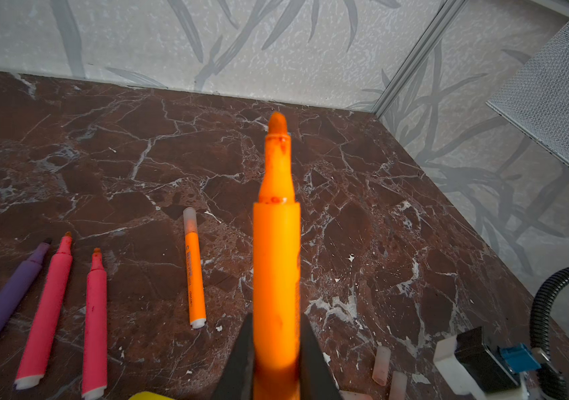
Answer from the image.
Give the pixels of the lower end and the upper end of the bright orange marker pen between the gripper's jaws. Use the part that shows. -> (274, 399) and (278, 112)
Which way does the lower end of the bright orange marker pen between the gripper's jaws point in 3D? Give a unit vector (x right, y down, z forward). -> x=-0.01, y=1.00, z=-0.03
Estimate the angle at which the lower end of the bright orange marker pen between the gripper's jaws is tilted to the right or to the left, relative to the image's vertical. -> left by 1 deg
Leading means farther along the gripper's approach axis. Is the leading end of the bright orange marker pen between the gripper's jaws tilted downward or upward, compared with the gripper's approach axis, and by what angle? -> up by 61 deg
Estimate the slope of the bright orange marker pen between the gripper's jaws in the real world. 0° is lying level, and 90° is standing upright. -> 35 deg
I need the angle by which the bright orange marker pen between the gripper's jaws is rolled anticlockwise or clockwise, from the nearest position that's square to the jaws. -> clockwise by 1 deg
